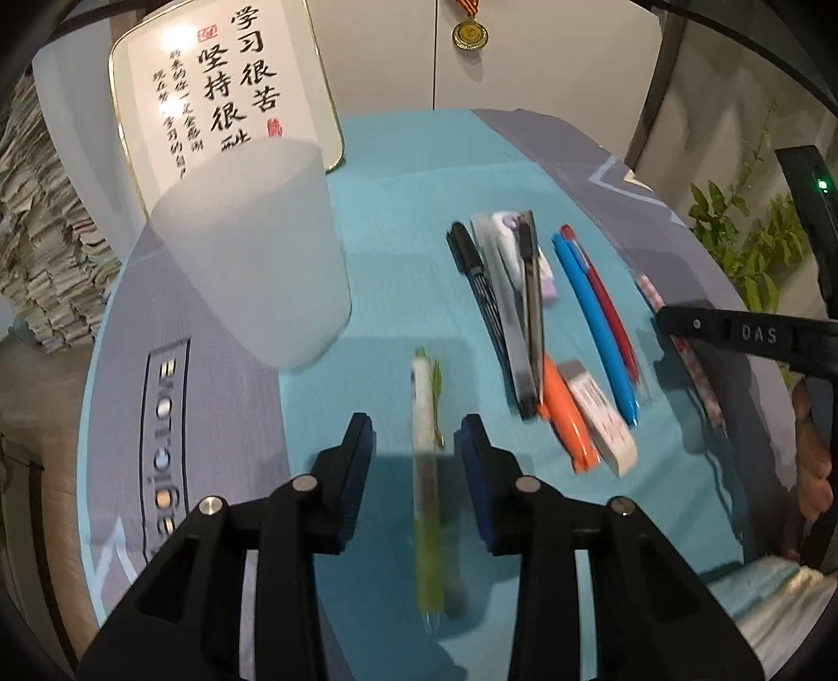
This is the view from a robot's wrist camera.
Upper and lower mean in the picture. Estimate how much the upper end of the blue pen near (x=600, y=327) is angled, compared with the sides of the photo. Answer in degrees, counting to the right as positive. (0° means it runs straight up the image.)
-21

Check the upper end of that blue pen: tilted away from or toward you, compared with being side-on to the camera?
away from me

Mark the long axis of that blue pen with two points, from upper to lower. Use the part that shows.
(x=557, y=232) and (x=632, y=427)

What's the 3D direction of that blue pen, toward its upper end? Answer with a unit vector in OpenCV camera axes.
(-0.07, -0.85, 0.51)

